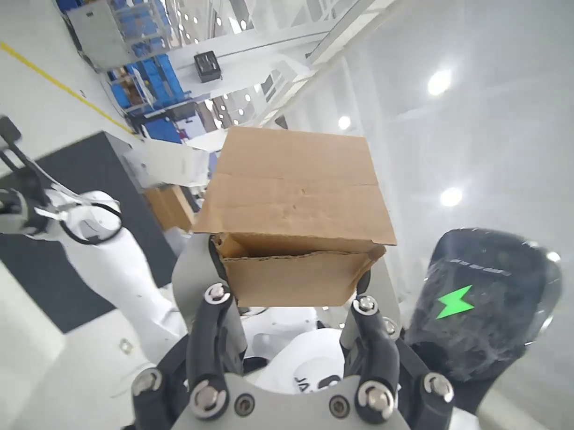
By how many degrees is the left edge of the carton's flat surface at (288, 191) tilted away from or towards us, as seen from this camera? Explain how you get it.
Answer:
Normal (right, down, forward): x=0.04, y=-0.65, z=-0.75
Result: towards by 4°
